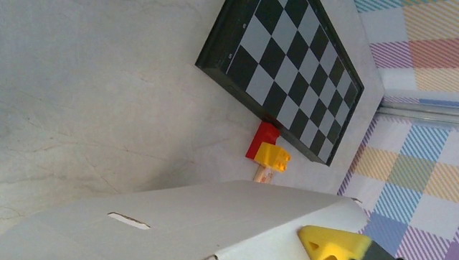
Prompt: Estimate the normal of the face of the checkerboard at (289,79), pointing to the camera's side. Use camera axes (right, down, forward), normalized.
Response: (0.67, 0.18, -0.72)

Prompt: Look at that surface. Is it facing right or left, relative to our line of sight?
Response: right

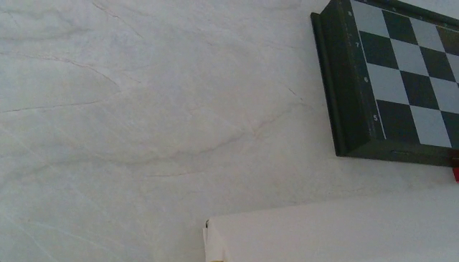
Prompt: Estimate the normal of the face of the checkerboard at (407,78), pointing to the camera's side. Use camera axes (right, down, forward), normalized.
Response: (0.31, -0.45, -0.84)

